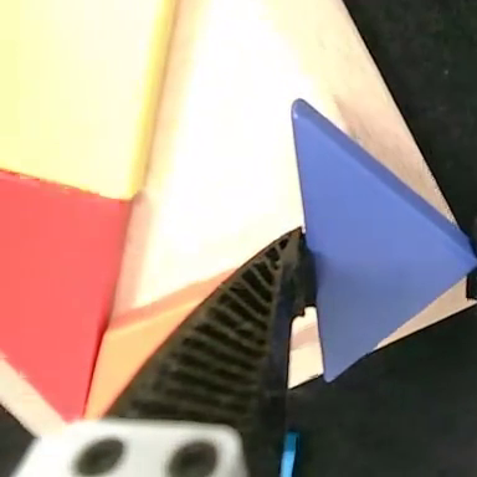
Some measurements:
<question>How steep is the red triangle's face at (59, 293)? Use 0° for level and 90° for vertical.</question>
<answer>1°</answer>
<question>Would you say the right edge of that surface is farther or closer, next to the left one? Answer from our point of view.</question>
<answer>Closer</answer>
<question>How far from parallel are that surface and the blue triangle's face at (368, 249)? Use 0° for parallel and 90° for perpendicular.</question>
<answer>14°</answer>
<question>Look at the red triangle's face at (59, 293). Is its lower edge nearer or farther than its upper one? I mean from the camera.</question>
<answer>Farther</answer>
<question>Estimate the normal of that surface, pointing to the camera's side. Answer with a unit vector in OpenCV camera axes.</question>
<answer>[-0.18, 0.48, -0.86]</answer>
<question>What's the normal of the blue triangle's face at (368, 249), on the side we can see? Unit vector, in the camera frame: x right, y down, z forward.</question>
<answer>[-0.39, 0.53, -0.76]</answer>
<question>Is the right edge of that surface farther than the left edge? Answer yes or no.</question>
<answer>No</answer>
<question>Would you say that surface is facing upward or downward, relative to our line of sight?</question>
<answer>Downward</answer>
